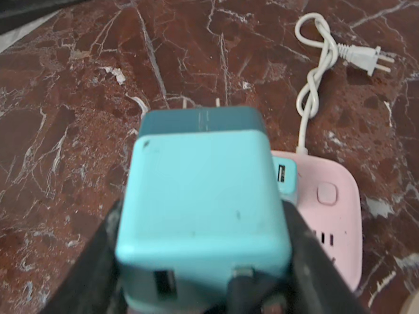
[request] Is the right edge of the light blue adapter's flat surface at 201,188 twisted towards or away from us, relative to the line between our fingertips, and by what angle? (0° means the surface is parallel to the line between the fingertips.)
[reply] 3° towards.
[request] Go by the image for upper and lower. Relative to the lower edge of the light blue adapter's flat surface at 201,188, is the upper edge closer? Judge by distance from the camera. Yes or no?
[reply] No.
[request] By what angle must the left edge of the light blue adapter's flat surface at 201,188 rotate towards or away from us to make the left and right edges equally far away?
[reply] Turn it 3° towards us.
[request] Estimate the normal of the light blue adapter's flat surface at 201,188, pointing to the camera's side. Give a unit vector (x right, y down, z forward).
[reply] (-0.02, -0.64, -0.77)
